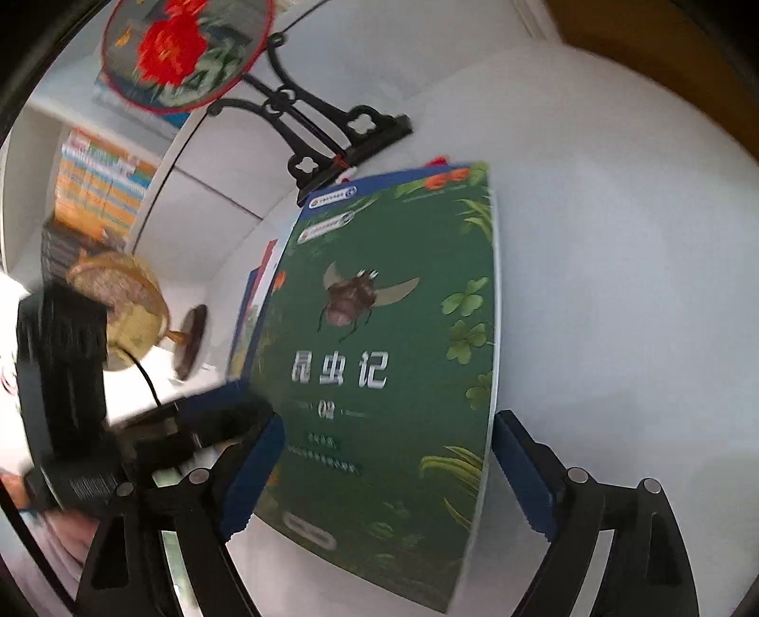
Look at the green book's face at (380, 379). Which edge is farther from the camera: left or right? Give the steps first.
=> Normal (right, down, forward): (-0.55, -0.39, -0.74)
Result: left
